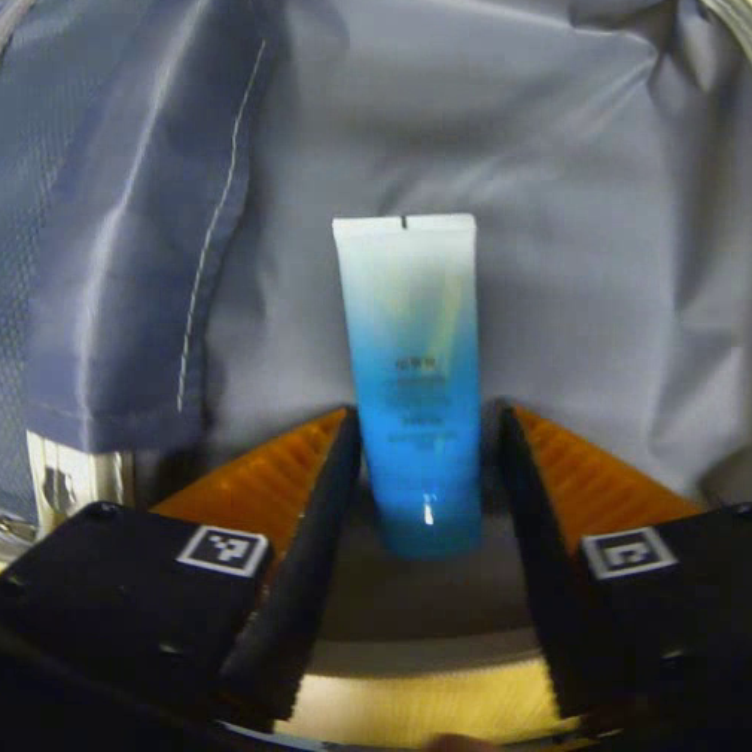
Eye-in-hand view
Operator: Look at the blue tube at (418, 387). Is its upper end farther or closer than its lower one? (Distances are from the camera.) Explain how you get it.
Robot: Ends: upper (398, 215); lower (443, 557)
Axis, lower to upper (right, down, forward): x=-0.11, y=-0.93, z=-0.35
Result: Closer.
